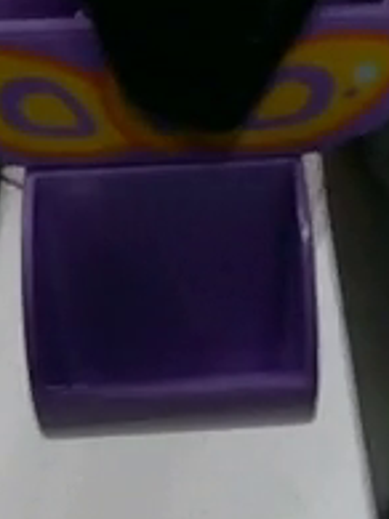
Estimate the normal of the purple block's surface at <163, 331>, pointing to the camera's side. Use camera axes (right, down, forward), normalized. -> (-0.06, 0.13, -0.99)
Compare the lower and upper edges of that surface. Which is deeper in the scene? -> Lower.
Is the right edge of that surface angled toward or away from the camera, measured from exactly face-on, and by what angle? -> Toward by 5 degrees.
